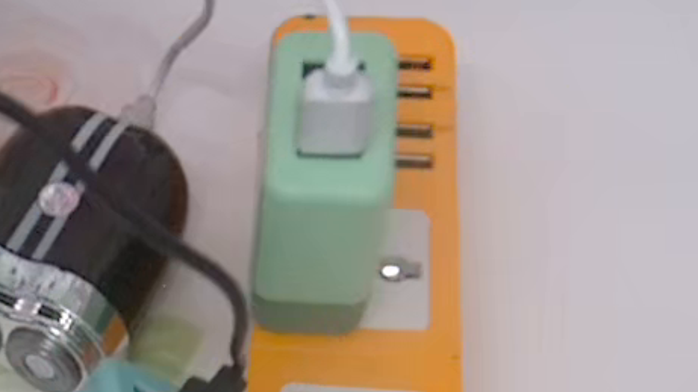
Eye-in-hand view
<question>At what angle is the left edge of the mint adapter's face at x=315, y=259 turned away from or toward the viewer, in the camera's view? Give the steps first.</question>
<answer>Normal (right, down, forward): [-0.03, 0.76, -0.65]
Result: away by 4 degrees</answer>
